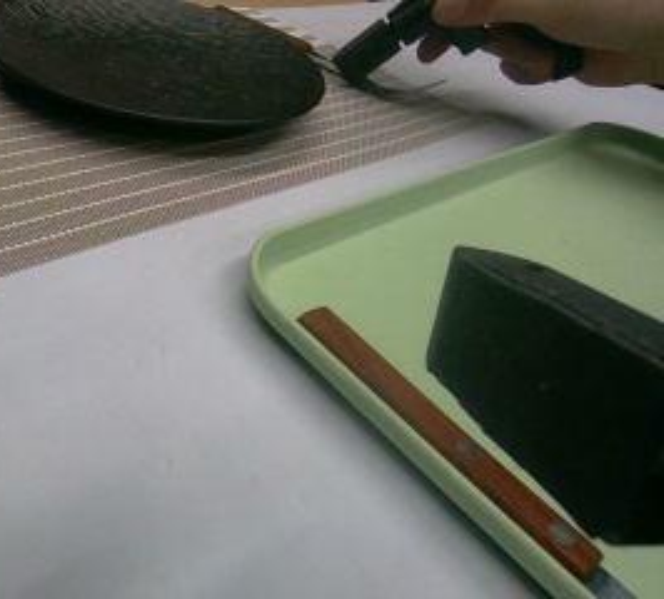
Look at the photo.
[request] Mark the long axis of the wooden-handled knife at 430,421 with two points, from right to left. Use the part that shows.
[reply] 595,571 and 308,310
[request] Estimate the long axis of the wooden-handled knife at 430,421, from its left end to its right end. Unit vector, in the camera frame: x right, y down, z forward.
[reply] (0.70, 0.65, -0.30)
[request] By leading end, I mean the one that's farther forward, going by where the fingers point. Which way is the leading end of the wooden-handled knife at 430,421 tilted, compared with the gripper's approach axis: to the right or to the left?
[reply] left
